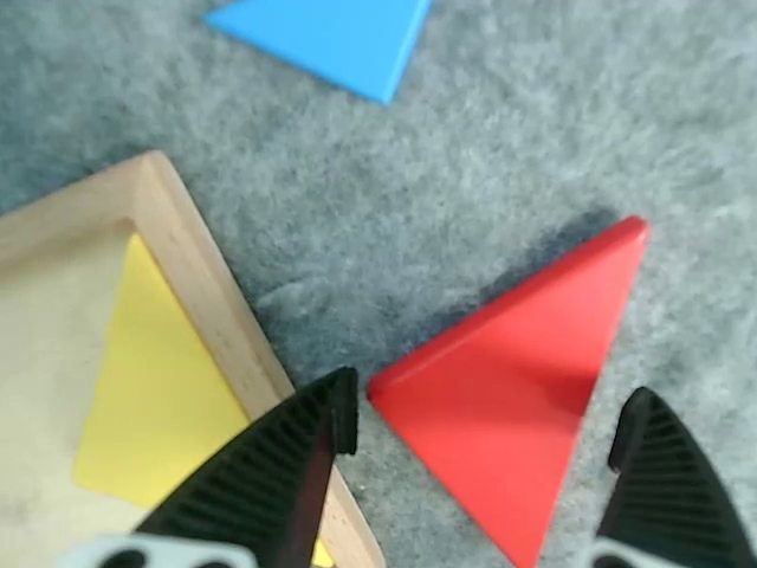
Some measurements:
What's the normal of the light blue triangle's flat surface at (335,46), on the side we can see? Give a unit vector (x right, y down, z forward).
x=-0.07, y=0.40, z=-0.92
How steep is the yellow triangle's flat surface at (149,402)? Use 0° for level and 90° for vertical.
2°.
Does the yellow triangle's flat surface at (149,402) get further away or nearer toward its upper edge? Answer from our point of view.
Nearer.
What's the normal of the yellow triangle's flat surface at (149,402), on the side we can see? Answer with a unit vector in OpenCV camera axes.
x=-0.03, y=0.37, z=-0.93
